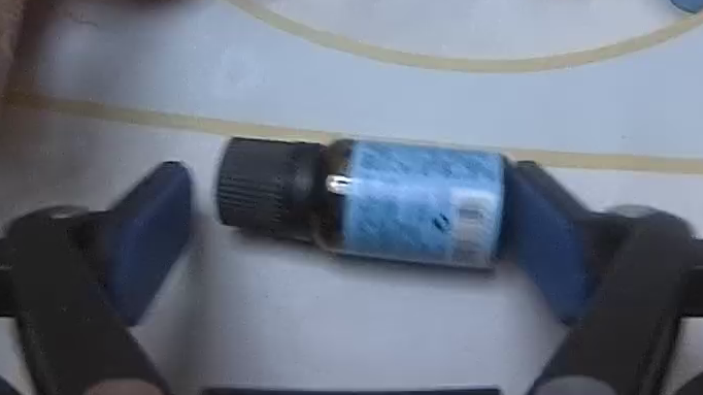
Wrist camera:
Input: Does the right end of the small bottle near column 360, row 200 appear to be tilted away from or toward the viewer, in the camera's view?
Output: Toward.
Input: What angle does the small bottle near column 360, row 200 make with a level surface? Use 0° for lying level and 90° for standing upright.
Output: 3°.
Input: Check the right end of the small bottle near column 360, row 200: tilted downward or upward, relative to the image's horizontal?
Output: Down.
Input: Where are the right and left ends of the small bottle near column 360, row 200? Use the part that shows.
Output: column 503, row 223 and column 218, row 173
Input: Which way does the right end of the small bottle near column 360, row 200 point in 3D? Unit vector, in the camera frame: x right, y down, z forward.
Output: (0.97, 0.17, -0.18)
